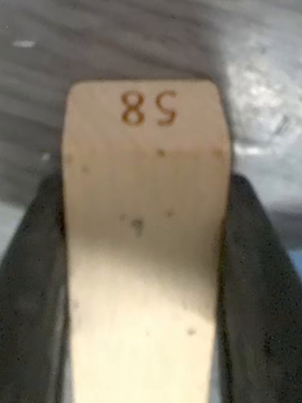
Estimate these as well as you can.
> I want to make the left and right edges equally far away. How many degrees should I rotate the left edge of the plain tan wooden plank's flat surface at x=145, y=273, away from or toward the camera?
turn it away from the camera by 4°
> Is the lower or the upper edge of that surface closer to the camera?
upper
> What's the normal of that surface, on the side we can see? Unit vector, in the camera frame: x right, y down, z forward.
(0.05, 0.73, -0.69)
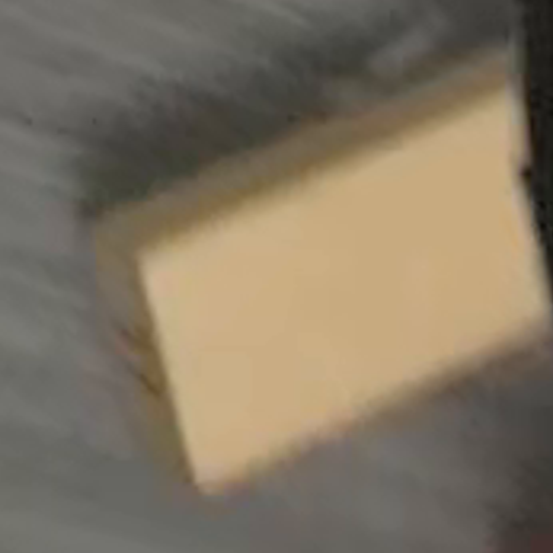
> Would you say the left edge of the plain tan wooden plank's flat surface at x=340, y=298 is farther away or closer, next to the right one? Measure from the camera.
closer
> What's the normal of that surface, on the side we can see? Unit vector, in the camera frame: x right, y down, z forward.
(0.56, 0.19, -0.81)
